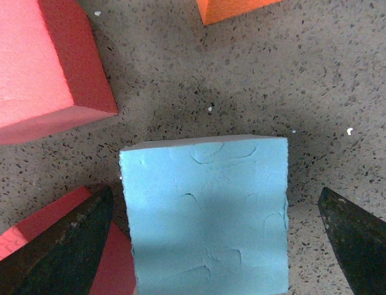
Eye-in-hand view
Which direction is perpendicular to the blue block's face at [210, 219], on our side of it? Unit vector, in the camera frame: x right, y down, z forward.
[0.05, 0.06, -1.00]
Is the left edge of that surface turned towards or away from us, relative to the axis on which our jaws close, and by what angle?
towards us by 2 degrees
